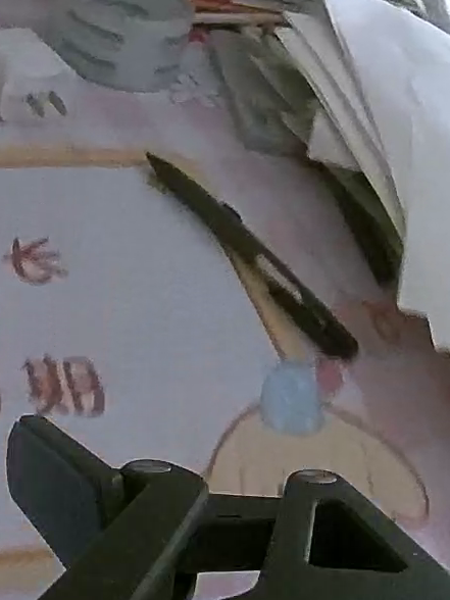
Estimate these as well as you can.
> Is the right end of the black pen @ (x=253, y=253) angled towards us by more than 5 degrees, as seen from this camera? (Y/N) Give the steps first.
Ends: right (x=352, y=358); left (x=147, y=153)
Axis, left to right (right, down, forward): [0.65, 0.66, -0.36]
Result: Y
